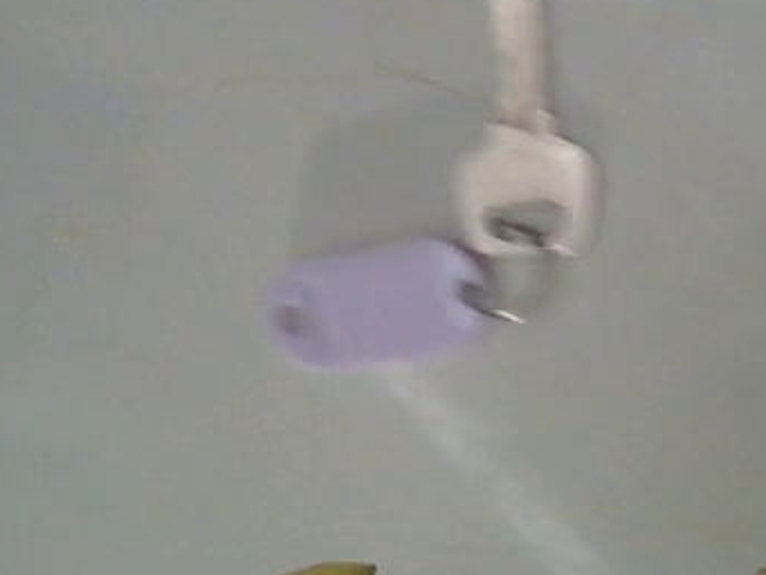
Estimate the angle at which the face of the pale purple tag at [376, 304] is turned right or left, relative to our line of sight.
Left by 34°
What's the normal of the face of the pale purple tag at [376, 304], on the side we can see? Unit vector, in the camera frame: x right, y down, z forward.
x=-0.55, y=0.04, z=-0.84
